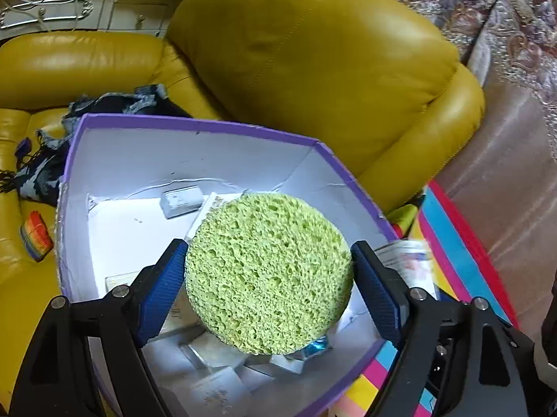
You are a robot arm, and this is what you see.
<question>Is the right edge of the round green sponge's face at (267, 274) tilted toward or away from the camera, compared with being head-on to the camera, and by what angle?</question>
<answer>Away from the camera by 2 degrees.</answer>
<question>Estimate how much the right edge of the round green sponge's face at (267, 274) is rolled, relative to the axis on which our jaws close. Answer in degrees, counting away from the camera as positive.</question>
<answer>1</answer>
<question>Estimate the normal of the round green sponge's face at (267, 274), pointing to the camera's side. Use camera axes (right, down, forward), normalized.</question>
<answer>x=0.08, y=-0.25, z=-0.97</answer>
